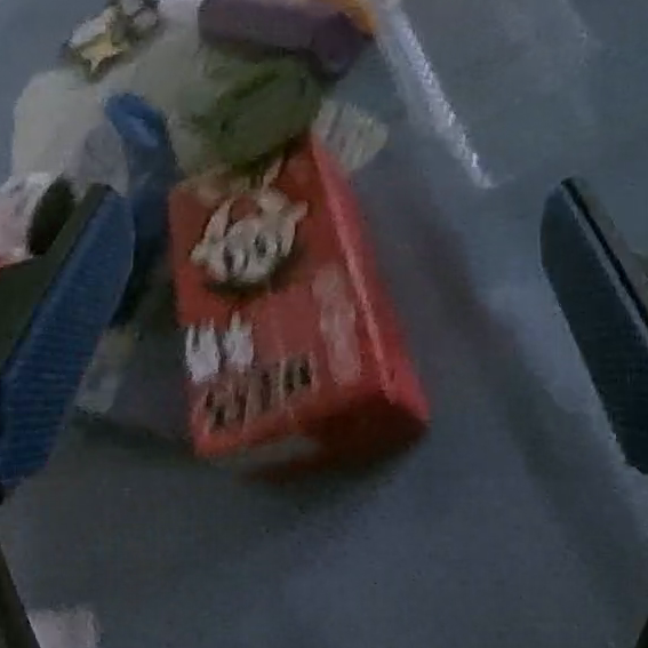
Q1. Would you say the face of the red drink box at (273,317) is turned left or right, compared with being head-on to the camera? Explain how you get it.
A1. Normal (right, down, forward): x=-0.41, y=-0.37, z=-0.83
Result: left

